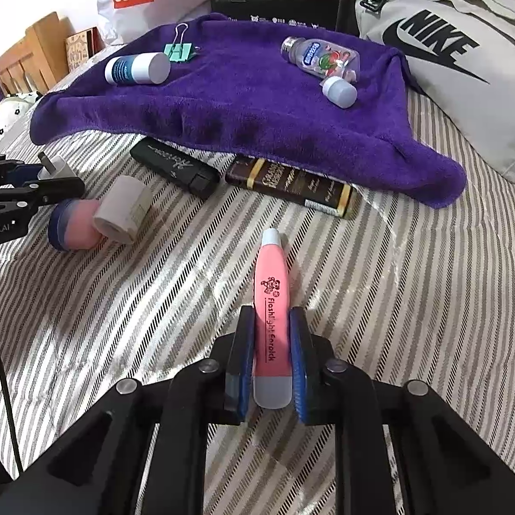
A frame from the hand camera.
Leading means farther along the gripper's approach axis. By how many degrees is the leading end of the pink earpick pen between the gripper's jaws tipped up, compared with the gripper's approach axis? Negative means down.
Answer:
44
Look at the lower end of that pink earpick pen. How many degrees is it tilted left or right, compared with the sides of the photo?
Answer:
1° right.
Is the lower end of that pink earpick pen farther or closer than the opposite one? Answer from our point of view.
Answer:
Closer.
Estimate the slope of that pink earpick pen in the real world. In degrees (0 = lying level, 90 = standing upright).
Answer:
4°.
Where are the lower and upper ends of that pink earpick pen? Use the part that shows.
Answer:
column 273, row 409 and column 270, row 228
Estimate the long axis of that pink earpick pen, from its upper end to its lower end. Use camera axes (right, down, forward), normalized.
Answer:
(-0.02, 0.88, -0.48)
